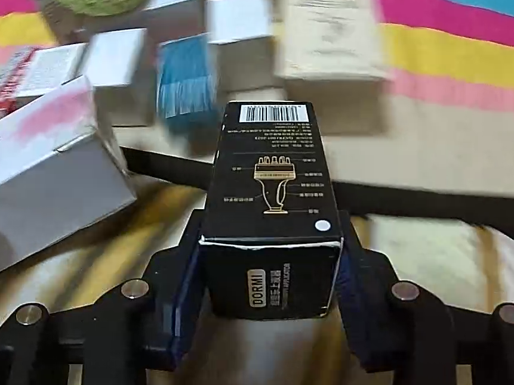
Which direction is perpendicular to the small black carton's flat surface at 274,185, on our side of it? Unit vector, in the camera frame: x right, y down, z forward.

[-0.03, -0.71, -0.70]

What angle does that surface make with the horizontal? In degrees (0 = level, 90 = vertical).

23 deg.

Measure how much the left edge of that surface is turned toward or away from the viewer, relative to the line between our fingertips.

1 deg away.

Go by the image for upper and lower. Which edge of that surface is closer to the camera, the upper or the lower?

Lower.

